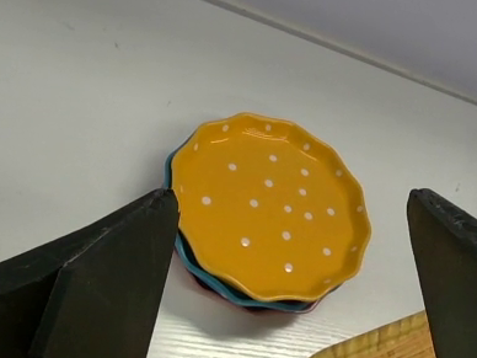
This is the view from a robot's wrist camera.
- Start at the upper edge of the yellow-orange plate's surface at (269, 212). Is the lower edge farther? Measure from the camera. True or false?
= false
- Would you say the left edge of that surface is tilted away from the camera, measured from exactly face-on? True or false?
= false
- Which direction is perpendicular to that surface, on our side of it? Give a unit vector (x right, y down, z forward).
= (0.33, -0.52, -0.79)
